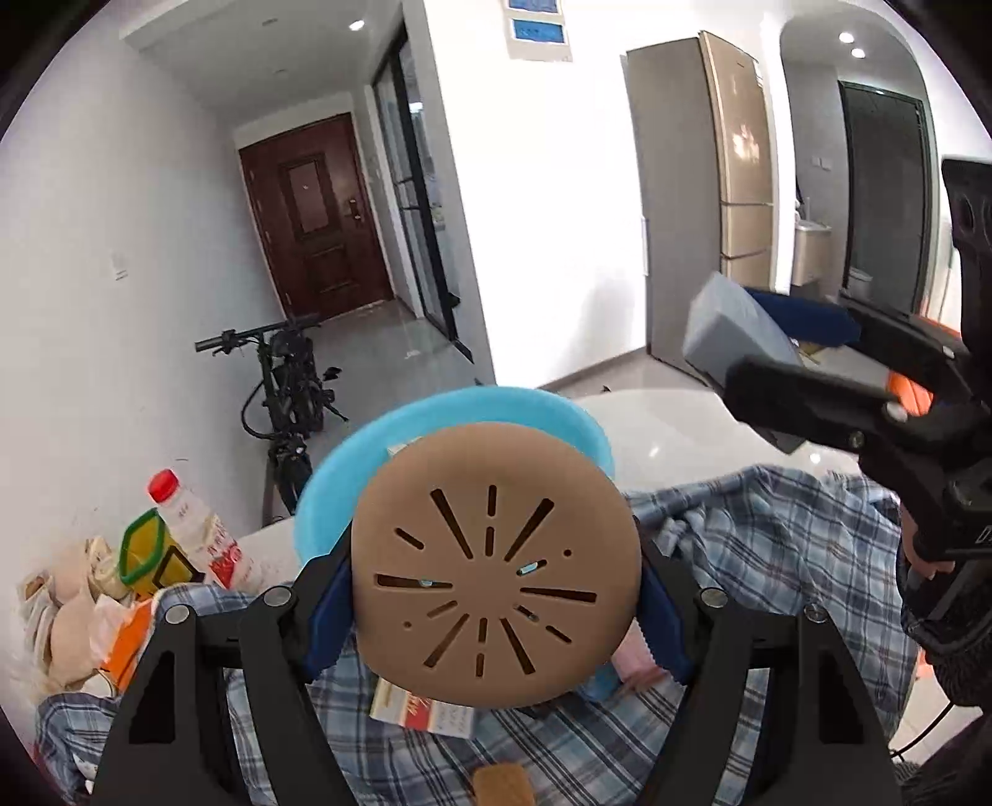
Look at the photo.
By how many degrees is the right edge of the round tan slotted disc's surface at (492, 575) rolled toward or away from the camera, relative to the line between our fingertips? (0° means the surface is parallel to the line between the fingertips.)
toward the camera by 2°
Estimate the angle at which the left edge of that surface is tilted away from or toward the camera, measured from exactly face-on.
away from the camera by 2°
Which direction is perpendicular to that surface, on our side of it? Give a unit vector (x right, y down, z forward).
x=-0.02, y=-0.18, z=-0.98
